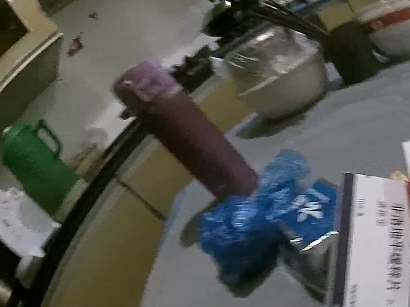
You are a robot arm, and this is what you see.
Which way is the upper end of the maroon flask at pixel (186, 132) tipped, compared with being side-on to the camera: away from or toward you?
Toward.
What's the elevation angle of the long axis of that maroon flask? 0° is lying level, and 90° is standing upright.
89 degrees.
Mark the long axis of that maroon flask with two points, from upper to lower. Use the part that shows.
(129, 67) and (247, 197)
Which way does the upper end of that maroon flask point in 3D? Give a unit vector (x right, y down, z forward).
(-0.66, -0.71, -0.26)
